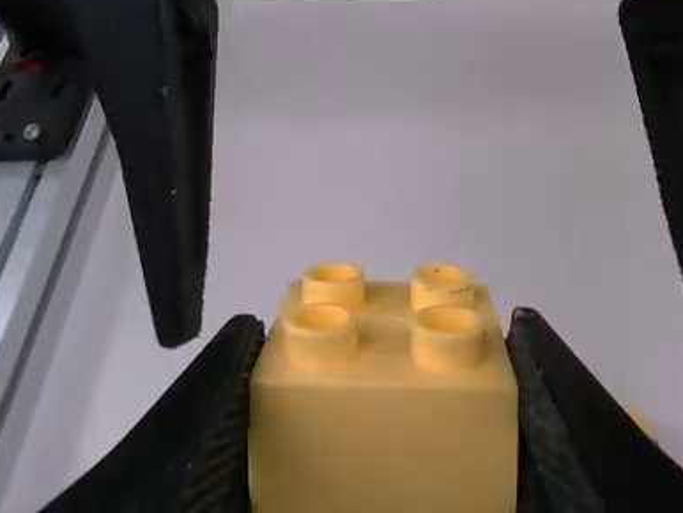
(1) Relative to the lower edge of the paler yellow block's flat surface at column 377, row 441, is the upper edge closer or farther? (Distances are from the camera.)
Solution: Closer
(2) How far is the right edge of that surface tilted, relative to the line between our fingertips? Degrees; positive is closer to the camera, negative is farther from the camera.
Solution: 2
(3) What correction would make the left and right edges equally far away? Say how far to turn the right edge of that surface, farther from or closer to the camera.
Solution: Turn it farther from the camera by 2°
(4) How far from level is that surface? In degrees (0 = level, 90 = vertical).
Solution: 43°
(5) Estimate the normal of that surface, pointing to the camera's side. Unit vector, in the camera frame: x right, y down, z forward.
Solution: x=-0.09, y=0.33, z=-0.94
